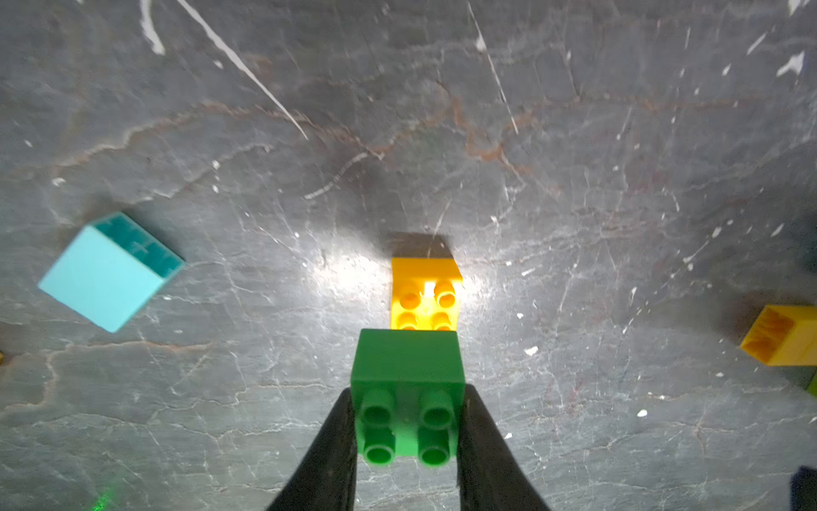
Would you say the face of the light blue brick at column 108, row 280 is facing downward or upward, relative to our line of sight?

down

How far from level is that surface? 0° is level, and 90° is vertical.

1°

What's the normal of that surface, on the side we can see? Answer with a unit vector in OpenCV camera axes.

(0.08, 0.43, -0.90)

